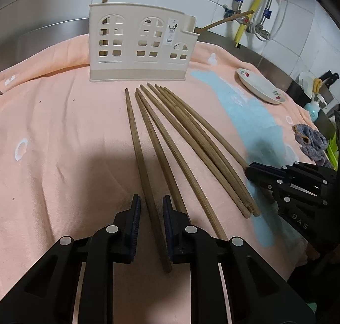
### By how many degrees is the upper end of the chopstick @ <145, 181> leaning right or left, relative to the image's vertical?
left by 13°

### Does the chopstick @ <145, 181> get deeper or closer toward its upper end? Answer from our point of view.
deeper

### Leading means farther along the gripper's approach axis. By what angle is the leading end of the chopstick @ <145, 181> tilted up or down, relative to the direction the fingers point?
up by 42°

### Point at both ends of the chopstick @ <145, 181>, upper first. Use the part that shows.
<125, 88> and <167, 272>

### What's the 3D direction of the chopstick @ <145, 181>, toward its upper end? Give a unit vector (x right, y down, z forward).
x=-0.28, y=-0.83, z=0.48

